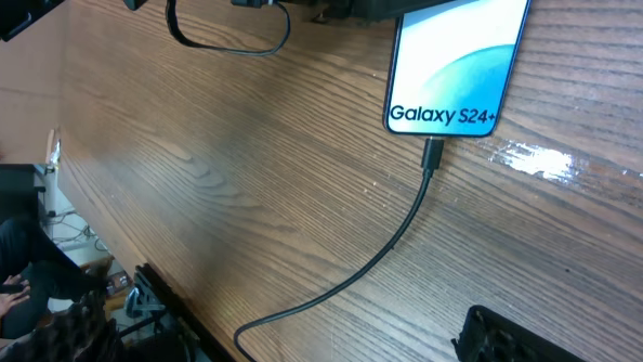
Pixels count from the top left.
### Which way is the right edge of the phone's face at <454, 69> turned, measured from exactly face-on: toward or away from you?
Toward me

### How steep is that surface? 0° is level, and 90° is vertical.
0°

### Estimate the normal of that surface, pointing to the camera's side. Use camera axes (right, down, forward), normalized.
(-0.57, 0.08, -0.82)

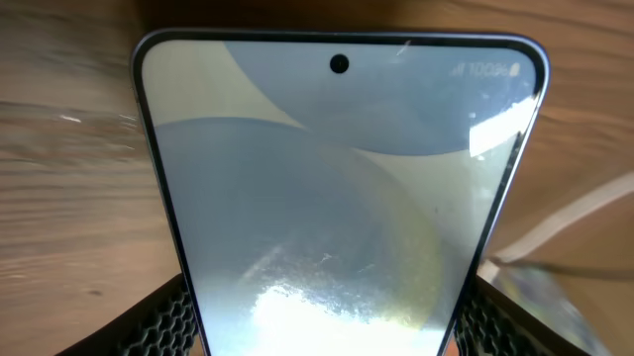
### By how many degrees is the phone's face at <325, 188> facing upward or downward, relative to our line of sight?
Downward by 30°

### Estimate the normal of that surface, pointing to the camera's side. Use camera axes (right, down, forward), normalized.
(-0.02, 0.47, -0.88)

